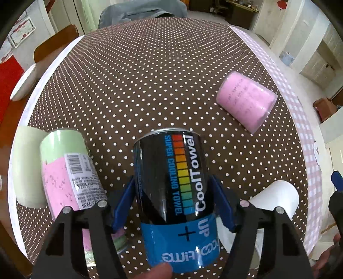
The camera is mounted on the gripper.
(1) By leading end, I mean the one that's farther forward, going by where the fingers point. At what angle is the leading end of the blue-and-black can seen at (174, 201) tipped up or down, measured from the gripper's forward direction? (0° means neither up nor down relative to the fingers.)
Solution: 54° up
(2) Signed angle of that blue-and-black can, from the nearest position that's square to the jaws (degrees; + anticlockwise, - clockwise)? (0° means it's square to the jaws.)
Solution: 10
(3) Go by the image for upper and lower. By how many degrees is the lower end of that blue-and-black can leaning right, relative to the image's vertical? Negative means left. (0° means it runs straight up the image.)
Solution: 8
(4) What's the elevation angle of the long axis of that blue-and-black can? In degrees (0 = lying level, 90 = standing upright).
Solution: 0°
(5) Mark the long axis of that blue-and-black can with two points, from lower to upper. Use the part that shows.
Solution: (185, 272) and (164, 128)
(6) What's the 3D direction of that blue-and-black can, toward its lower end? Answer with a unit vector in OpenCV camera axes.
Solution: (0.13, 0.92, -0.37)
